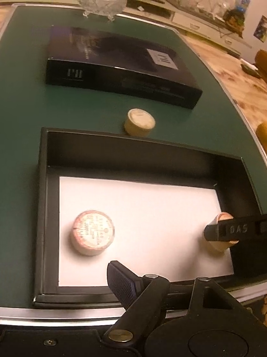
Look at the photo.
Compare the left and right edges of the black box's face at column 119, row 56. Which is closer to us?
left

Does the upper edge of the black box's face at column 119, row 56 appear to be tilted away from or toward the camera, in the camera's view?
away

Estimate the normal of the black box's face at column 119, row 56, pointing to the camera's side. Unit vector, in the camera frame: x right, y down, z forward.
(0.36, -0.53, -0.77)

